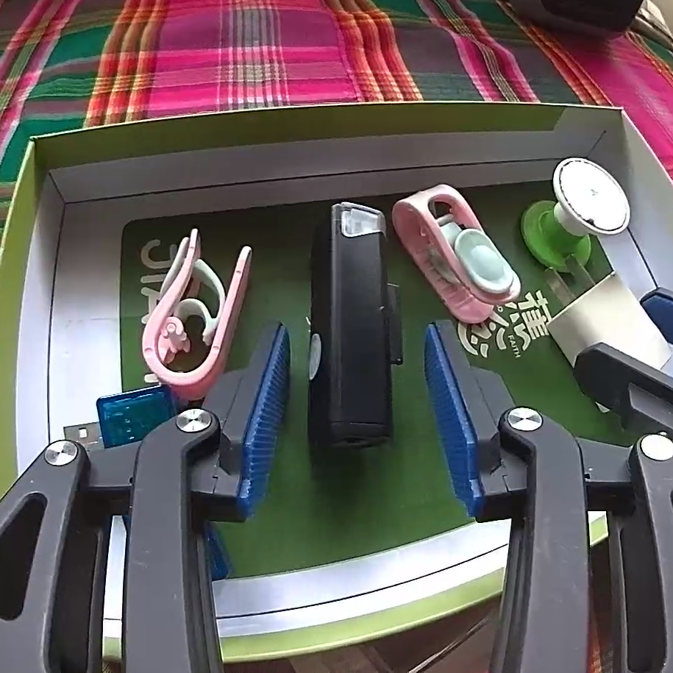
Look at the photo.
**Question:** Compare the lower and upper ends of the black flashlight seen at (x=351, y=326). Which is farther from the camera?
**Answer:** The upper end.

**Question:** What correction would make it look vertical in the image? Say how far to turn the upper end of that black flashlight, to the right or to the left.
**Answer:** Turn it 1° to the right.

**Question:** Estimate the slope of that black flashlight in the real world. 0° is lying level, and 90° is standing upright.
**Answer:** 2°.

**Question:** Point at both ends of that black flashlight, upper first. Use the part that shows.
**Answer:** (x=348, y=201) and (x=355, y=450)

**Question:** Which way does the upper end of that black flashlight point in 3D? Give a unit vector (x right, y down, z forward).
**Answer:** [-0.01, -0.94, 0.34]

